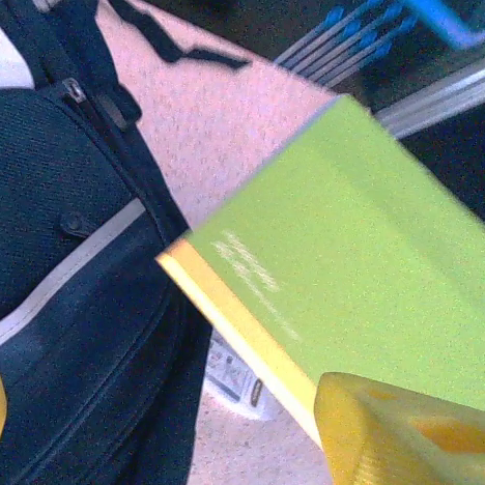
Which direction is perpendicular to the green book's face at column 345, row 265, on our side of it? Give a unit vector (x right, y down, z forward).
(0.53, -0.33, -0.78)

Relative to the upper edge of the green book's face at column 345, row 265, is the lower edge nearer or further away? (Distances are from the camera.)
Nearer.

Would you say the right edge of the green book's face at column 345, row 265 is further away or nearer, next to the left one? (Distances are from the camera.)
Further away.

